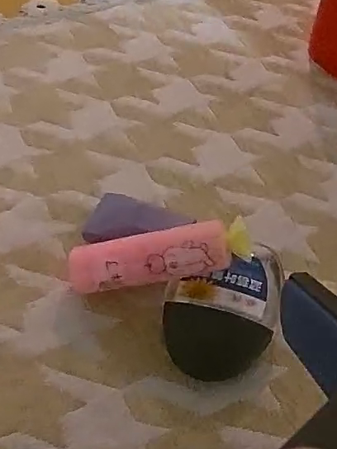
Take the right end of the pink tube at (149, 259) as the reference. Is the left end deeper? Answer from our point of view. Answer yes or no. yes
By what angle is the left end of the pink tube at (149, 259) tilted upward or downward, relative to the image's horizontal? down by 10°
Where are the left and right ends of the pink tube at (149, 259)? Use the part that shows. (68, 272) and (229, 245)
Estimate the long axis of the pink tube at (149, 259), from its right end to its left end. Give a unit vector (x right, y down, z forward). (-0.96, 0.18, 0.23)
